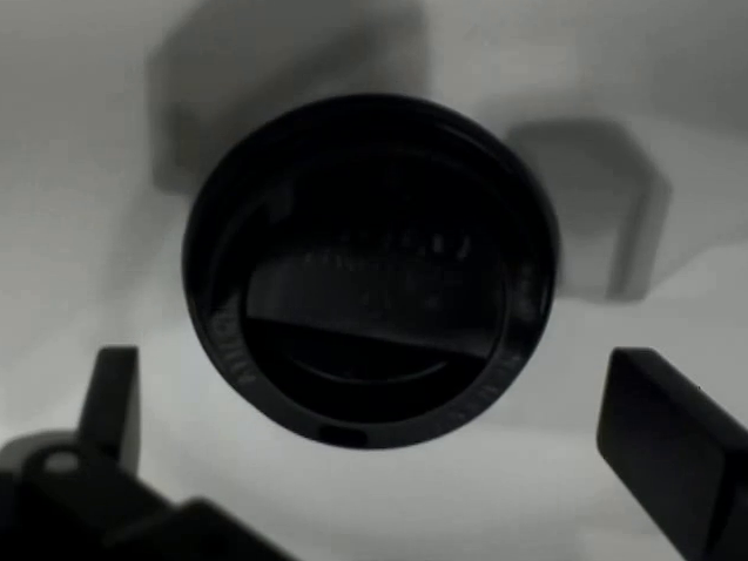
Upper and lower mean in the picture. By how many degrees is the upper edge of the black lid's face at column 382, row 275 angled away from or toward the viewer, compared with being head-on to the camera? 25° toward
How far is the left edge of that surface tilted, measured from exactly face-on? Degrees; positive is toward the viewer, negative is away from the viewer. 7
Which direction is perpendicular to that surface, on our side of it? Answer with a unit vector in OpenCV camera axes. (0.10, 0.42, -0.90)
